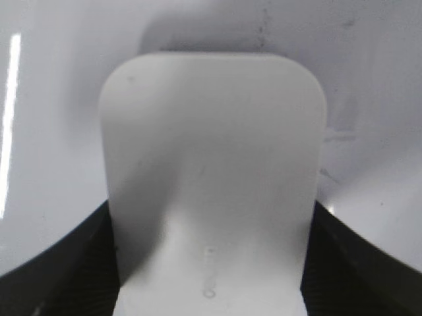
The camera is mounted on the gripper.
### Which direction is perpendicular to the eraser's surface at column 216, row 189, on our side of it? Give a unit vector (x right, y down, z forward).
[-0.02, 0.33, -0.94]

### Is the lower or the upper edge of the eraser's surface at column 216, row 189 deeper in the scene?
The lower edge

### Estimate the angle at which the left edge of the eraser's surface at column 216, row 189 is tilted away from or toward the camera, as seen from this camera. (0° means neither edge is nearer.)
1 degree away from the camera

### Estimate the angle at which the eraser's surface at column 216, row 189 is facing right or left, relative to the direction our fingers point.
3 degrees left

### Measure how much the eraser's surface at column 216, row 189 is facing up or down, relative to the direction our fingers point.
7 degrees up

